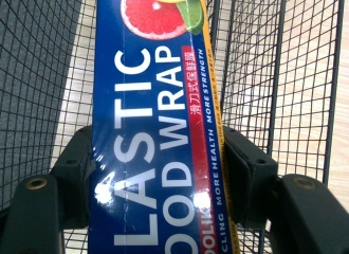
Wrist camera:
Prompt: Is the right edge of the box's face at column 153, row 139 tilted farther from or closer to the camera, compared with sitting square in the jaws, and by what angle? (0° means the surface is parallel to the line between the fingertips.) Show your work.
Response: Normal (right, down, forward): [0.11, -0.26, -0.96]
Line between the fingertips: [0.98, 0.00, 0.18]
Result: closer to the camera by 4°

